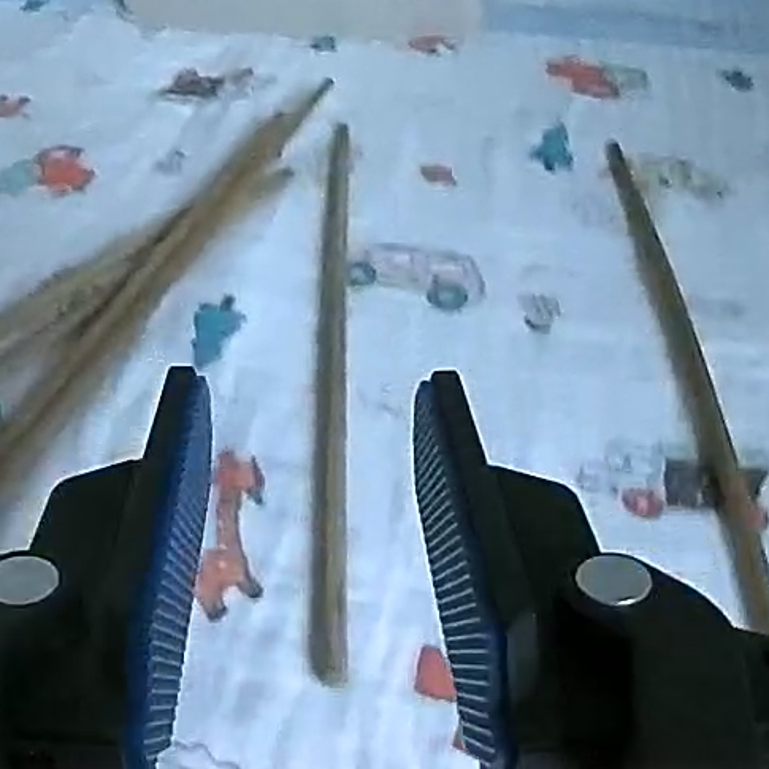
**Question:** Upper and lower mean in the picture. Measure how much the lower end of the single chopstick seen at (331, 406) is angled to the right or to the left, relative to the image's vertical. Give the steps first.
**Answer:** Ends: lower (324, 685); upper (335, 125)
Result: 1° left.

